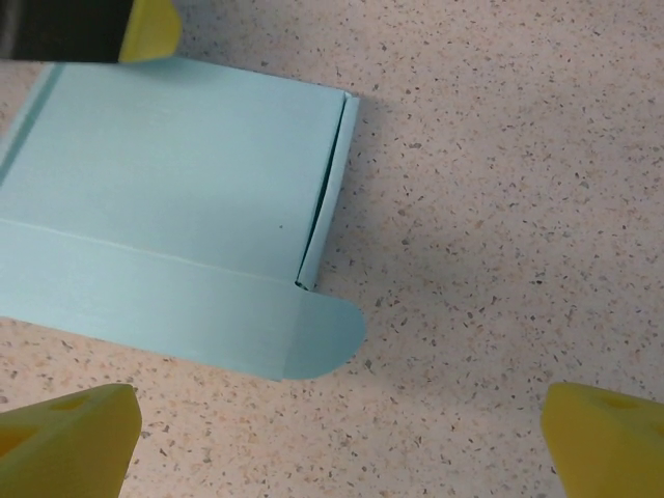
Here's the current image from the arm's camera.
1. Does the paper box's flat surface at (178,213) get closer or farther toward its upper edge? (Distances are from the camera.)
farther
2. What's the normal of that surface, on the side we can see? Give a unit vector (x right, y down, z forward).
(0.04, -0.29, -0.96)
